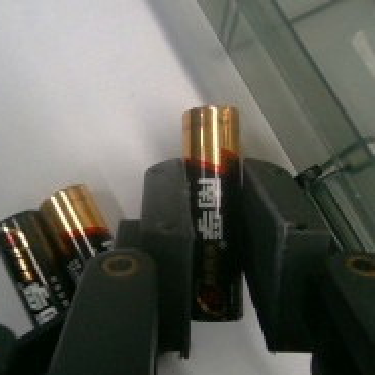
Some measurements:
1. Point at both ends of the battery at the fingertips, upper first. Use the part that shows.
x=210, y=106 and x=221, y=321
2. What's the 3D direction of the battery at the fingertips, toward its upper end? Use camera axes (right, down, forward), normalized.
(-0.05, -1.00, -0.03)
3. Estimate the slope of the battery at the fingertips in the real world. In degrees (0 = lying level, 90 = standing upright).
12 deg
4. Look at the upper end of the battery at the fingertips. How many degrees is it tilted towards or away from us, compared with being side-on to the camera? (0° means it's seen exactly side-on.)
towards by 5 deg
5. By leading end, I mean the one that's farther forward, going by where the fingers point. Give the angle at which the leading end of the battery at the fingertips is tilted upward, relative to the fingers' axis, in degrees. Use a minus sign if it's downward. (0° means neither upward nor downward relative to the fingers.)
73
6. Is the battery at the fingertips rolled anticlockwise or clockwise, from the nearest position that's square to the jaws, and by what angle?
anticlockwise by 3 deg
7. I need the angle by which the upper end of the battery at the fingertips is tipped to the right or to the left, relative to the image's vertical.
left by 3 deg
